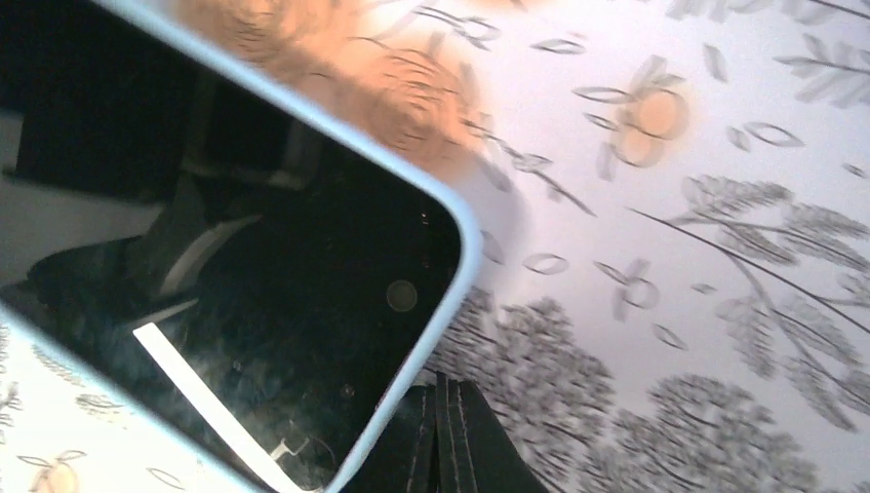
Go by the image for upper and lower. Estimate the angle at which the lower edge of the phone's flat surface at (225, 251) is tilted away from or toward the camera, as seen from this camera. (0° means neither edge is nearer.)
Away from the camera by 5 degrees.
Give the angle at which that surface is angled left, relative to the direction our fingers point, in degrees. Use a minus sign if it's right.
6
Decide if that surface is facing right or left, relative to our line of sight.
Left.
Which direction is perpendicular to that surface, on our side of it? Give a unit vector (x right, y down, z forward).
x=-0.14, y=0.07, z=-0.99
